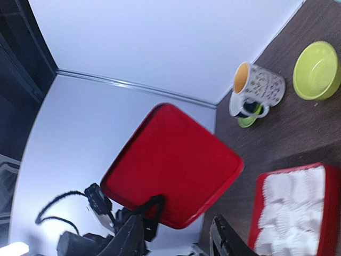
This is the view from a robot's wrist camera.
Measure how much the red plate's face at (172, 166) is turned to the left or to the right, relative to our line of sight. 2 degrees right
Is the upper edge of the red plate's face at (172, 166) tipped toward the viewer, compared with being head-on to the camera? Yes
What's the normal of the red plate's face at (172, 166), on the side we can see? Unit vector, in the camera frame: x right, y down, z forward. (0.02, 0.13, -0.99)
